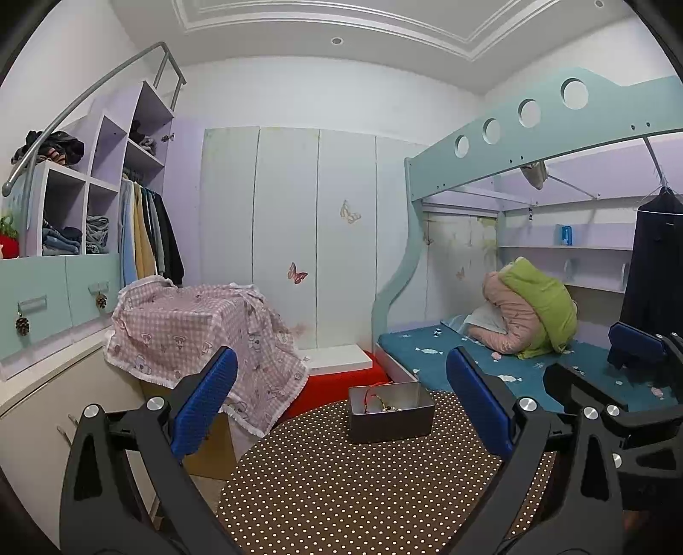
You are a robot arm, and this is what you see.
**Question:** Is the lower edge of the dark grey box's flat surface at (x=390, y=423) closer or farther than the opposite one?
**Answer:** Farther.

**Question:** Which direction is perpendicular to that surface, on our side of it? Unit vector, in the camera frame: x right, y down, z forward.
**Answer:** x=0.05, y=0.10, z=-0.99

